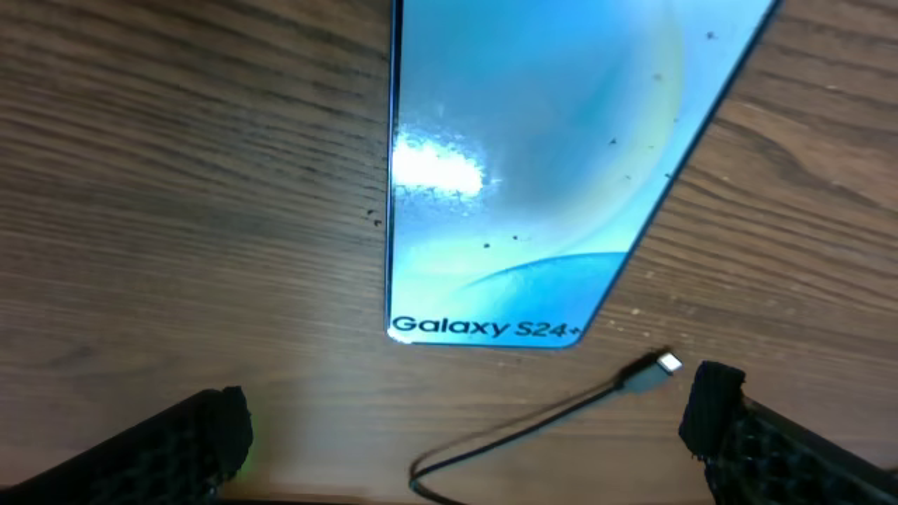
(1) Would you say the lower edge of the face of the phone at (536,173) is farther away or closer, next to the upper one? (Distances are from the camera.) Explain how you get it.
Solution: Normal (right, down, forward): x=0.04, y=0.72, z=-0.69
Result: Farther away
